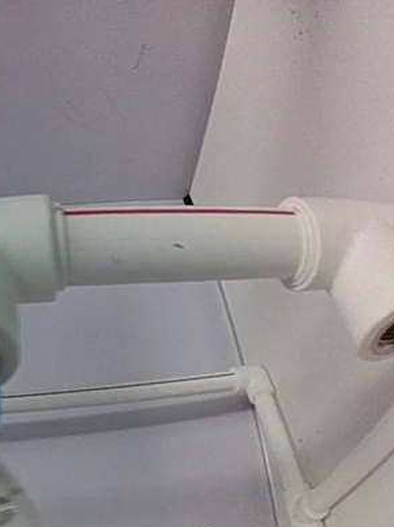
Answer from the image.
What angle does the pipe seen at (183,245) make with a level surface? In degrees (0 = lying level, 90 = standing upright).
85°

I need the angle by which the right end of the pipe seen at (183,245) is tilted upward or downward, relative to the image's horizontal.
0°

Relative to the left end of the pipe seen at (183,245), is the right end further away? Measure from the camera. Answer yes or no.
Yes

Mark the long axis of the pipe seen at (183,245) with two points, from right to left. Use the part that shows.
(301,246) and (64,247)

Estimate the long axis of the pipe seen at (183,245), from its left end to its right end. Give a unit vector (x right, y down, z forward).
[0.93, -0.02, 0.38]

